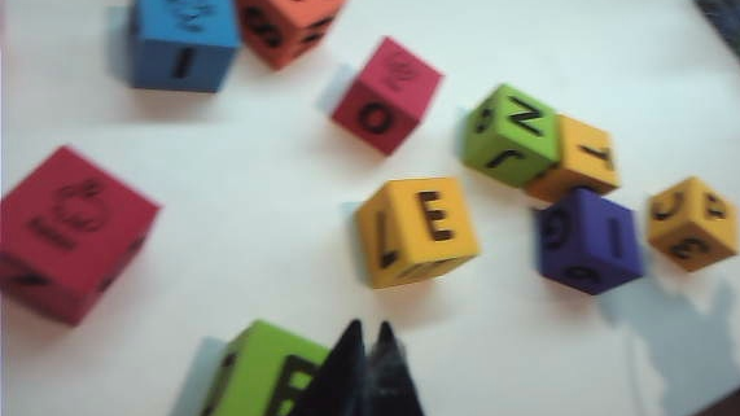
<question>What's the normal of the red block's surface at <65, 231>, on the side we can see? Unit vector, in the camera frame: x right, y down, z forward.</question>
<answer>x=0.43, y=-0.38, z=-0.82</answer>
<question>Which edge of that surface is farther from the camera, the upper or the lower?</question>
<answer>Upper.</answer>
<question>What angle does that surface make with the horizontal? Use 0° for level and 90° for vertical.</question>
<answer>1°.</answer>
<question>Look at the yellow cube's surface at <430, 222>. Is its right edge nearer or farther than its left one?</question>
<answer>Farther.</answer>
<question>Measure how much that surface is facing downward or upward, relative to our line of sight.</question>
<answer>25° up.</answer>
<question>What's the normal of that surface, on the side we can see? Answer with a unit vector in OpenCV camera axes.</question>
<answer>x=0.42, y=-0.39, z=-0.82</answer>
